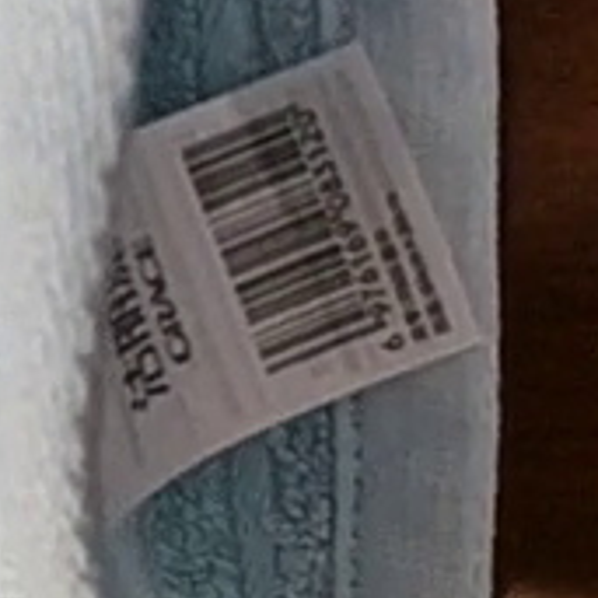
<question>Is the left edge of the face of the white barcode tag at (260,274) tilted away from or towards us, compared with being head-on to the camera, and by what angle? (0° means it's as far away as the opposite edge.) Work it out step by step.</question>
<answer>Normal (right, down, forward): [0.14, 0.05, -0.99]
Result: towards by 6 degrees</answer>
